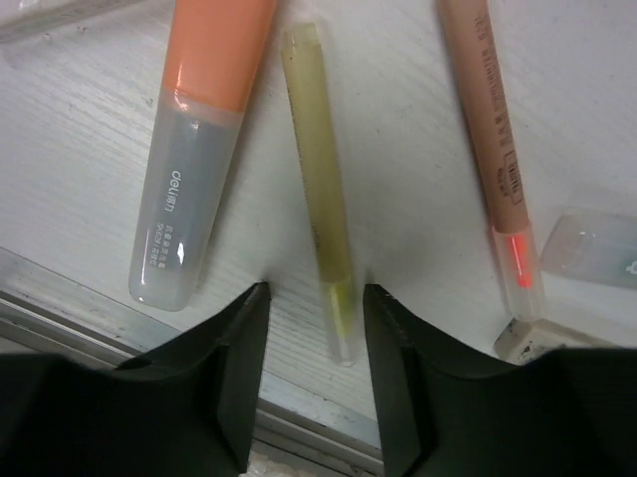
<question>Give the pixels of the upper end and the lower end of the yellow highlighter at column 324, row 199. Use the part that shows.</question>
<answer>column 296, row 24 and column 350, row 363</answer>
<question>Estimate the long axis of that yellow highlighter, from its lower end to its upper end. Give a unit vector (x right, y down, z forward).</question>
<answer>x=-0.16, y=-0.89, z=-0.44</answer>
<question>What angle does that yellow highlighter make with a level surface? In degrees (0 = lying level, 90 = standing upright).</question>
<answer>0 degrees.</answer>
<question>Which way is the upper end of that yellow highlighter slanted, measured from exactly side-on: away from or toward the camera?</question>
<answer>Toward.</answer>
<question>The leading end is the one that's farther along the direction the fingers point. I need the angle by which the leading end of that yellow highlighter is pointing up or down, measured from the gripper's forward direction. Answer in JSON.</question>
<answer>{"direction": "up", "degrees": 67}</answer>
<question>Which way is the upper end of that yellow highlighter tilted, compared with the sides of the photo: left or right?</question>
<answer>Left.</answer>
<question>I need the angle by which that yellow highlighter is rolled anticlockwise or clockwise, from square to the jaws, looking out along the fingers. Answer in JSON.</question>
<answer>{"direction": "anticlockwise", "degrees": 9}</answer>
